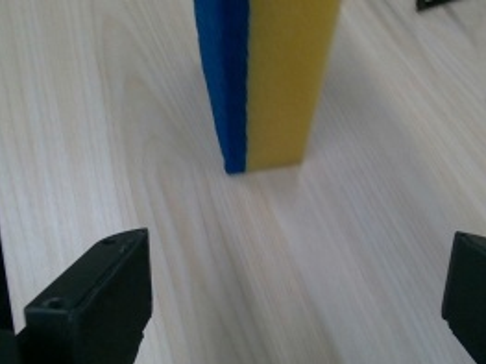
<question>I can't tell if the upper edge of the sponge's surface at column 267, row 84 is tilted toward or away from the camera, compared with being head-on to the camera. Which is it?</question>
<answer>toward</answer>
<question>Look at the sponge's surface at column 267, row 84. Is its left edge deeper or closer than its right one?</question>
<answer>closer</answer>
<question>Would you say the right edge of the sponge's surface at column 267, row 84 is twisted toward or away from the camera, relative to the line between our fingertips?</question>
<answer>away</answer>
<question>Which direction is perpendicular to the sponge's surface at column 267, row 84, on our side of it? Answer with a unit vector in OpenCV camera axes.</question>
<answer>[0.17, 0.85, -0.49]</answer>
